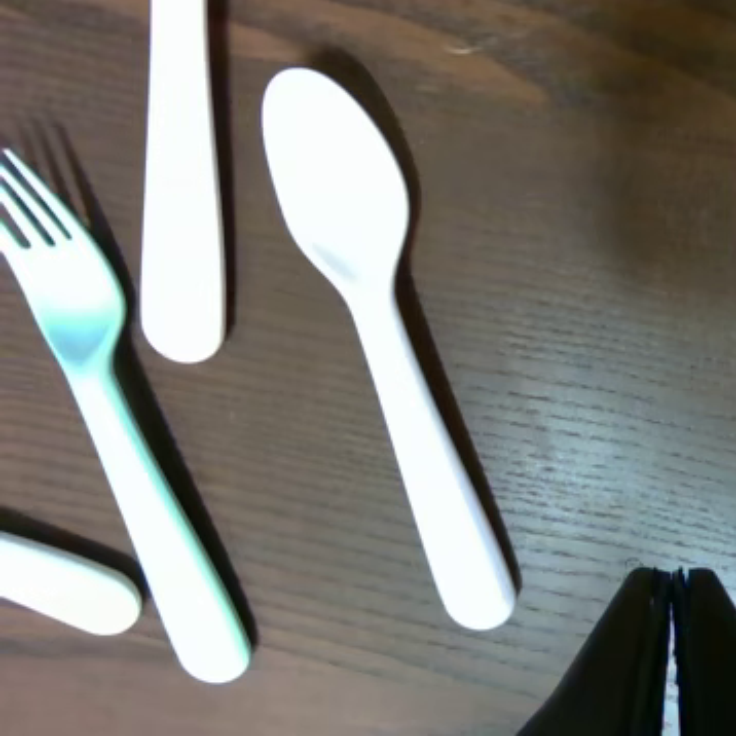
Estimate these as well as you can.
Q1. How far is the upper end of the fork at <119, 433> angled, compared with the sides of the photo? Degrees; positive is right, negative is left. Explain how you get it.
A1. Ends: upper <9, 150>; lower <217, 686>
Result: -21

